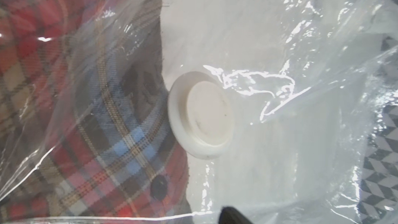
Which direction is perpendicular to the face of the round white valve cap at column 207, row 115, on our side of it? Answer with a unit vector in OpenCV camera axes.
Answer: x=0.78, y=0.01, z=-0.63
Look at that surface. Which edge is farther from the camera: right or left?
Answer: The right edge.
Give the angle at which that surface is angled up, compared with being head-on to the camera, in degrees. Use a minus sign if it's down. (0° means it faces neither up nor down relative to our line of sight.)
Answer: -1
